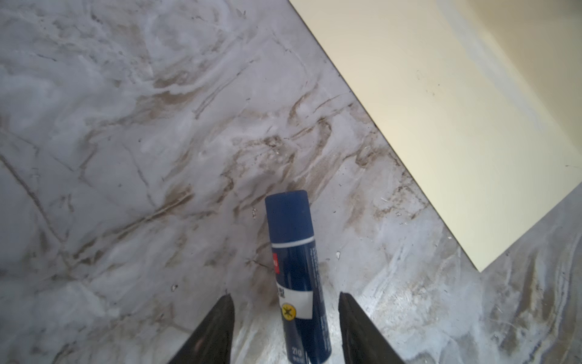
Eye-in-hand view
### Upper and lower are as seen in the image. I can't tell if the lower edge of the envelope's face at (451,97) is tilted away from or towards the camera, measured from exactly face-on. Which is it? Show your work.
Normal (right, down, forward): x=0.07, y=-0.12, z=-0.99
Result: Towards the camera

